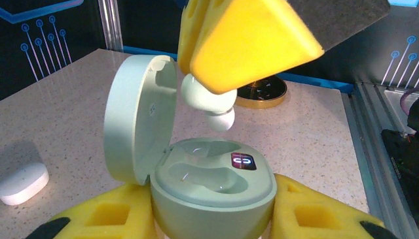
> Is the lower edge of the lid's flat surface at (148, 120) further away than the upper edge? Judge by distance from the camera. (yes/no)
yes
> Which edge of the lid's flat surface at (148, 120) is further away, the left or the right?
right
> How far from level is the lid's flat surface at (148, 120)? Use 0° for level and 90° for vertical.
89 degrees
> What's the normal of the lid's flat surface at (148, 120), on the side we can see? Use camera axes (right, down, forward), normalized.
[1.00, 0.07, -0.07]
